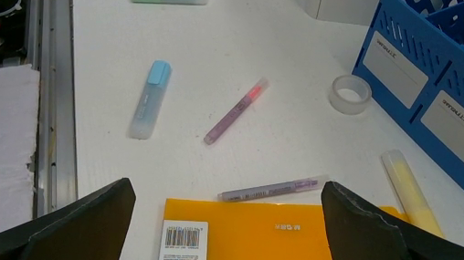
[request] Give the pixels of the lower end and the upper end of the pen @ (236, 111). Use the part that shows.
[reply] (206, 143) and (266, 80)
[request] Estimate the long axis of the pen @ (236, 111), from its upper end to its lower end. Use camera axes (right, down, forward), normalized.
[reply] x=-0.58, y=0.63, z=-0.51
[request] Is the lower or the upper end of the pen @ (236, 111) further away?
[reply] The upper end
